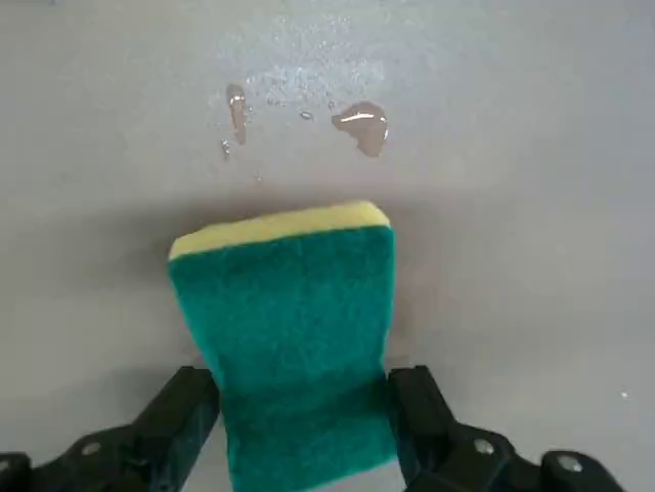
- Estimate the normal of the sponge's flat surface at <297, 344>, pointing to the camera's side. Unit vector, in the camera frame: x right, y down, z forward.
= (0.14, 0.26, -0.96)
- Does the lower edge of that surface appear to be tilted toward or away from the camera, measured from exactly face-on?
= away
